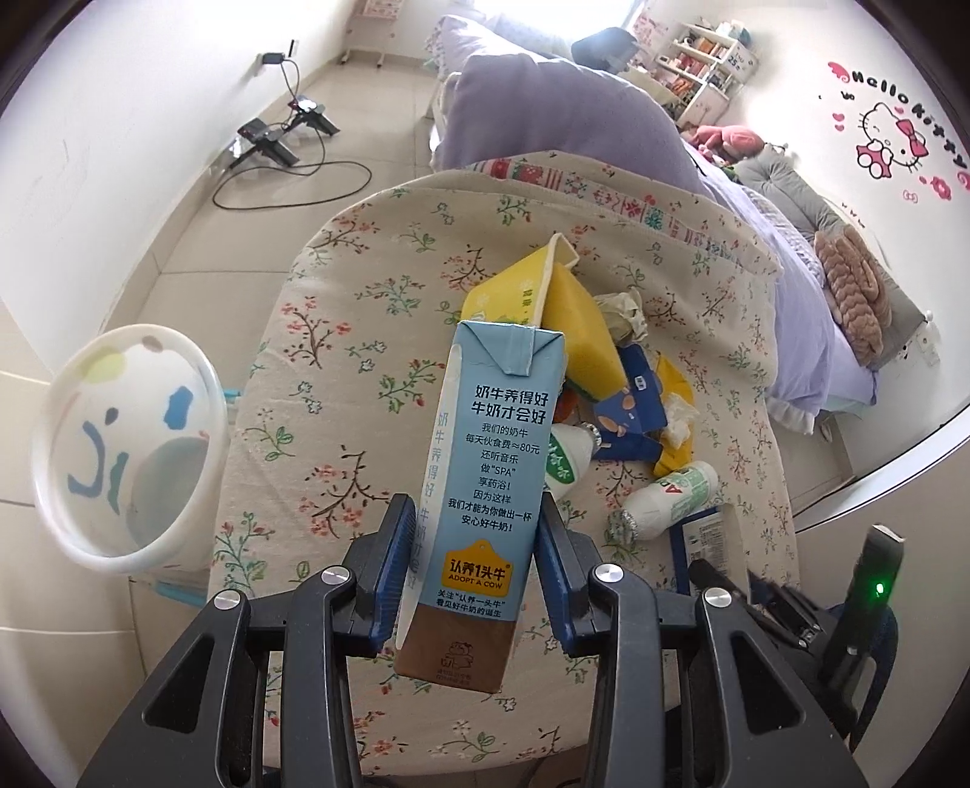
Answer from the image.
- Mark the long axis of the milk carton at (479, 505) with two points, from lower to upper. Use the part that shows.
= (443, 686) and (511, 322)
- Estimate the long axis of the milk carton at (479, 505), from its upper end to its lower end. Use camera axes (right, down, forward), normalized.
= x=-0.17, y=0.97, z=-0.19
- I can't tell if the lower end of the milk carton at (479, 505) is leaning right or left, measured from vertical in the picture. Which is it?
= left
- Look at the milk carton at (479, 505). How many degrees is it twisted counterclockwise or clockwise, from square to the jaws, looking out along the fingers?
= 11° clockwise
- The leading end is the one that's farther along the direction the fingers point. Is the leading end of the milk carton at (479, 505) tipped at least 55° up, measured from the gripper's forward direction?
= yep
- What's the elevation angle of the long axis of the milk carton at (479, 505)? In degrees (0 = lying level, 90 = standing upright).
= 22°
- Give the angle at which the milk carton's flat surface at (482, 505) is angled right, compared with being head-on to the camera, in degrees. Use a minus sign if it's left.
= -2
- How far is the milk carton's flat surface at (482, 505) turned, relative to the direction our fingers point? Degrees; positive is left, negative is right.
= 5
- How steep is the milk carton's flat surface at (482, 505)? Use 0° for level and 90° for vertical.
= 30°
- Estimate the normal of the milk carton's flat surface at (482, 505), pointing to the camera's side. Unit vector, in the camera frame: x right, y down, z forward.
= x=-0.03, y=-0.20, z=-0.98
